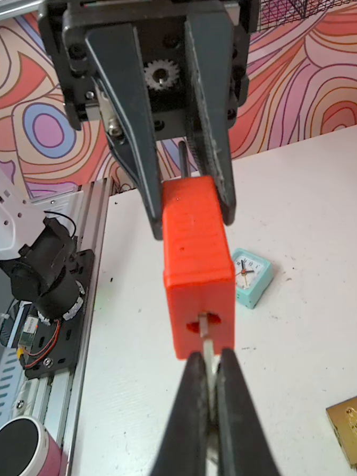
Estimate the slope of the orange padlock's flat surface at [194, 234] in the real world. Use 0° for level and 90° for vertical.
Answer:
9 degrees.
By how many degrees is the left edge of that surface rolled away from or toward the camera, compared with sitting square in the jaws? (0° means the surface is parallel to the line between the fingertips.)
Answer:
Away by 4 degrees.
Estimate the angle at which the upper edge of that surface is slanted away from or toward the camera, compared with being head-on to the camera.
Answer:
Away by 43 degrees.
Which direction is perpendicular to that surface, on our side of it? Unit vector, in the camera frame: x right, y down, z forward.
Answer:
(-0.12, -0.67, -0.73)
